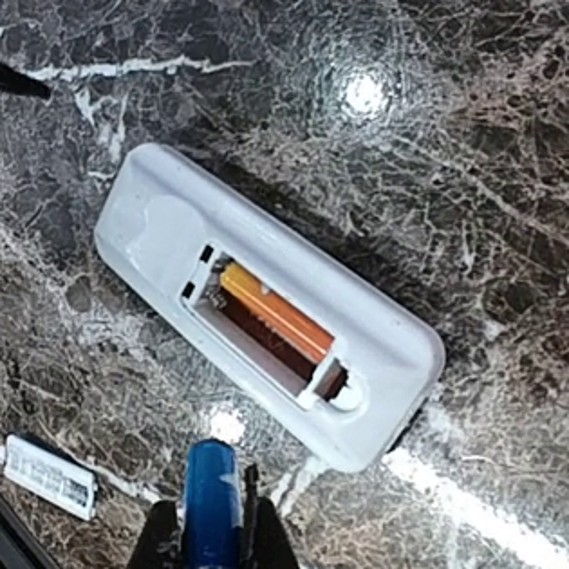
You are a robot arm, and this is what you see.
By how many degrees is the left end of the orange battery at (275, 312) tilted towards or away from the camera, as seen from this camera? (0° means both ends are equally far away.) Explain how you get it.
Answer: Ends: left (223, 270); right (327, 353)
Axis, right to left (right, down, forward): x=-0.72, y=-0.55, z=0.42
Result: 25 deg away from the camera
